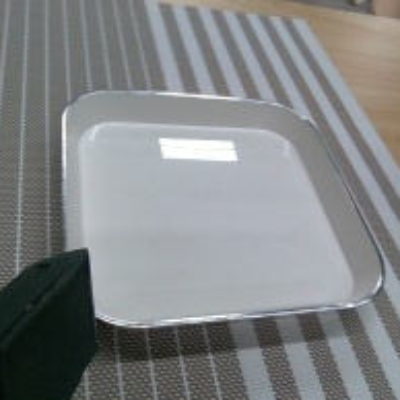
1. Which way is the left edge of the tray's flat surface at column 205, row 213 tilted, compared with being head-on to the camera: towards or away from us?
Towards.
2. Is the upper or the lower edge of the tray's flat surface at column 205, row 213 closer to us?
Lower.
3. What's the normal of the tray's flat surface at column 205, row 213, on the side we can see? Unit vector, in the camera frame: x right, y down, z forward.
x=0.18, y=-0.67, z=-0.72
